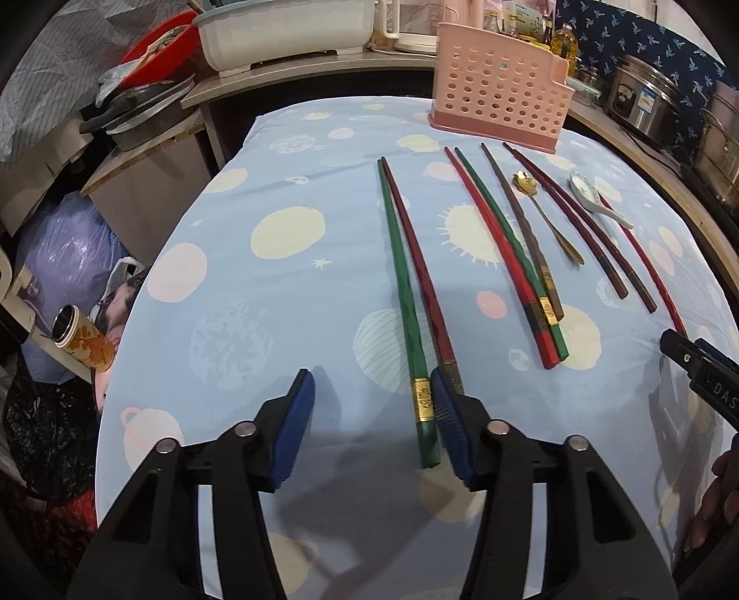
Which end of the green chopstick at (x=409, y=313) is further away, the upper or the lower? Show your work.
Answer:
Ends: upper (x=379, y=160); lower (x=431, y=467)
Axis, lower to upper (right, down, forward): x=-0.07, y=-0.81, z=0.58
Result: the upper end
